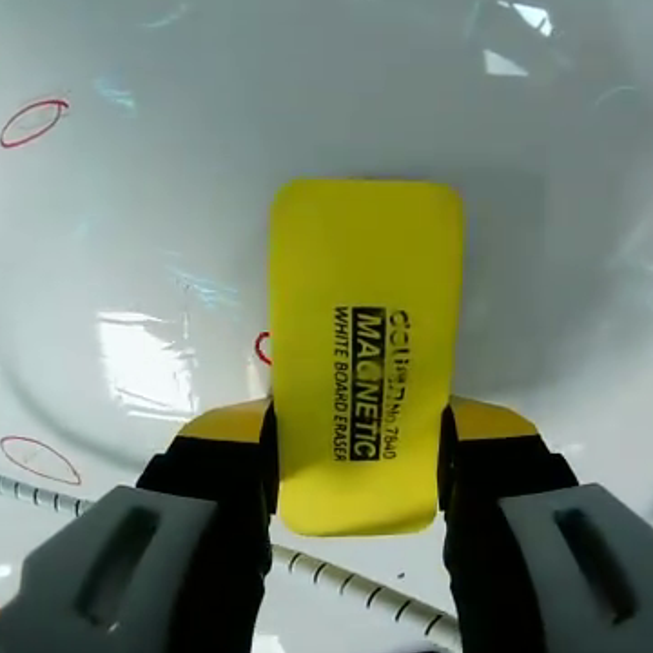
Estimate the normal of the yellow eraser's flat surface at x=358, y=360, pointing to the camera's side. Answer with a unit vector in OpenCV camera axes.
[-0.05, 0.20, -0.98]
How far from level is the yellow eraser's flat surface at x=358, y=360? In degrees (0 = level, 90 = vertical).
3°
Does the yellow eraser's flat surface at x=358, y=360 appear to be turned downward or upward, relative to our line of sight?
Downward
